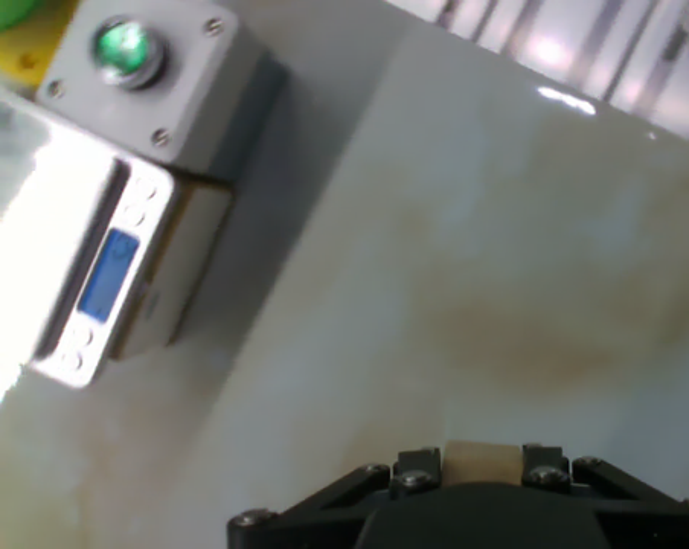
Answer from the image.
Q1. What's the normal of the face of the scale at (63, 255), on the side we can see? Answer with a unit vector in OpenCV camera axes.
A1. [-0.07, 0.12, -0.99]

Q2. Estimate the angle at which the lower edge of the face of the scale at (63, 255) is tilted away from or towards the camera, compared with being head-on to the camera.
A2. 6° away

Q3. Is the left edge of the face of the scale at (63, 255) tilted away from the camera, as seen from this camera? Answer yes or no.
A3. yes

